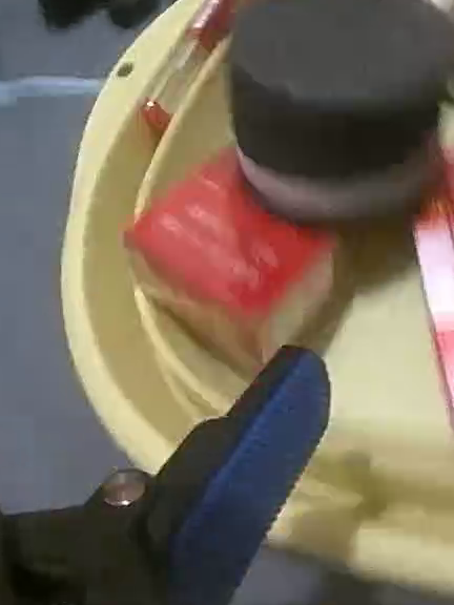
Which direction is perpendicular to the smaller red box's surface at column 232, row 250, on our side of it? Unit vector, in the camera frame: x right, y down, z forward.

(-0.16, -0.53, -0.83)

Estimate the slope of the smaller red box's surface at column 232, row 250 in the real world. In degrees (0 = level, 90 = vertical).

14°

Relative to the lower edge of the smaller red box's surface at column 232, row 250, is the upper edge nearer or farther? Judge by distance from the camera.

Farther

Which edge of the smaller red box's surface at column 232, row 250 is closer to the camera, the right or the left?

Right

